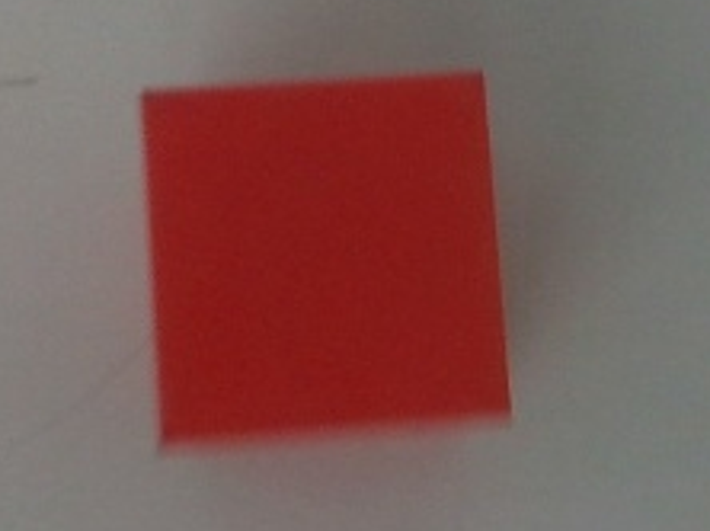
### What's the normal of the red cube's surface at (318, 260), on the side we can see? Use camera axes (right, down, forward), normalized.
(0.09, -0.08, -0.99)

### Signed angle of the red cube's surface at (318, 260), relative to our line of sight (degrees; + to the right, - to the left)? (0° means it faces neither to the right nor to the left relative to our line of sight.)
4

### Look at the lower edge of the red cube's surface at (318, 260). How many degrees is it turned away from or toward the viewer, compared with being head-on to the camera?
5 deg toward

